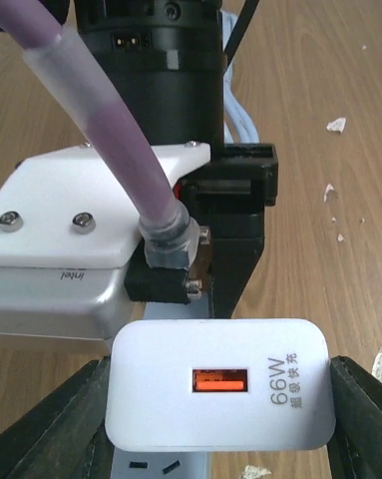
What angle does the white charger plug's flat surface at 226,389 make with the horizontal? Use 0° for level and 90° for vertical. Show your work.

Normal (right, down, forward): [-0.07, -0.38, -0.92]
Up: [-0.12, -0.51, -0.85]
Result: 9 degrees

